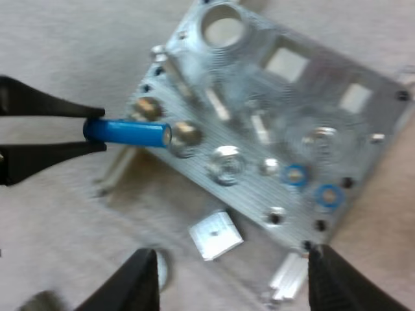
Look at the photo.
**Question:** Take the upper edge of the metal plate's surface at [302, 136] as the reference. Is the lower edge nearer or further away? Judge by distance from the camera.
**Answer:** Nearer.

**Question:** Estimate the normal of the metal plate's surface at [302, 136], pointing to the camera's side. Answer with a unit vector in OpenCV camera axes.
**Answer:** x=-0.25, y=-0.24, z=-0.94

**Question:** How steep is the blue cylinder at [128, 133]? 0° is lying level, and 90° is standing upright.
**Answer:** 5°.

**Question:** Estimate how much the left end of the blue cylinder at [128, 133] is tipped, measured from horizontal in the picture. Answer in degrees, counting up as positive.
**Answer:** 7

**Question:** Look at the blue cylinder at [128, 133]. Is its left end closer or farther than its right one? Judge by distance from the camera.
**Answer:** Farther.

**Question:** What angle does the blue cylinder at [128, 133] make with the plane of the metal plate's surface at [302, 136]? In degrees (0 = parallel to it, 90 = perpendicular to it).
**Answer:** 5°.

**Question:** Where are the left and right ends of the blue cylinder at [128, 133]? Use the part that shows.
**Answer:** [83, 128] and [171, 138]

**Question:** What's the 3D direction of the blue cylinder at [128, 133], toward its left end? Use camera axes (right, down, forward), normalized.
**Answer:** x=-0.97, y=-0.12, z=0.20

